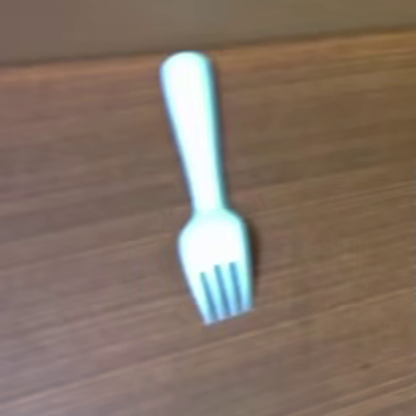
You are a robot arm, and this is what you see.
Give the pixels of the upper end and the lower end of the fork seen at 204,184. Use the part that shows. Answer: 181,52 and 228,318
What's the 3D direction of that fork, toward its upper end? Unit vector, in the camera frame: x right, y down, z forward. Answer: (-0.16, -0.83, 0.53)
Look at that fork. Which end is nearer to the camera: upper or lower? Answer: lower
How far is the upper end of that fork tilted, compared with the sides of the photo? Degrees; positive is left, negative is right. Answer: 10
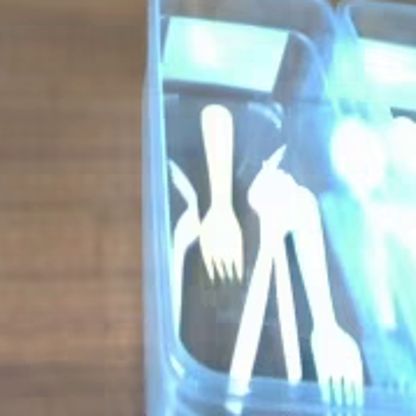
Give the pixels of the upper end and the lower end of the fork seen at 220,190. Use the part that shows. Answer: 217,105 and 223,280
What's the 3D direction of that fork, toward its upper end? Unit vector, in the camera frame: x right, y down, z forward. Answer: (0.00, -0.72, 0.69)
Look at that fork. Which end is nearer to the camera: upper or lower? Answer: lower
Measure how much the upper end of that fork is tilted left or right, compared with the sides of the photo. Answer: left by 2°
